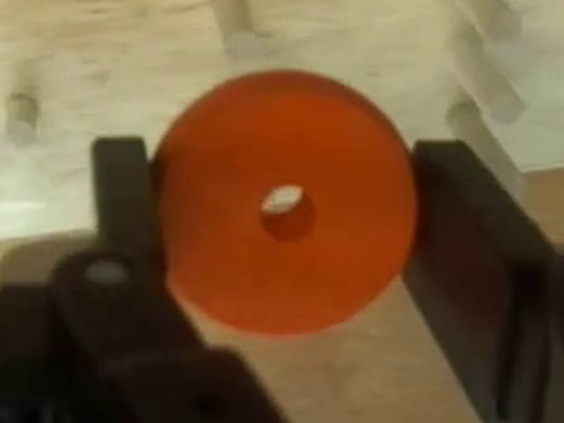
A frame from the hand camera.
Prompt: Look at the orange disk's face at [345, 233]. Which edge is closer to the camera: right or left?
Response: left

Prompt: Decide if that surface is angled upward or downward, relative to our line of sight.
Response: down

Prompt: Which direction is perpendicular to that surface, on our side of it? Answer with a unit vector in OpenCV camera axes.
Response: (0.16, 0.23, -0.96)

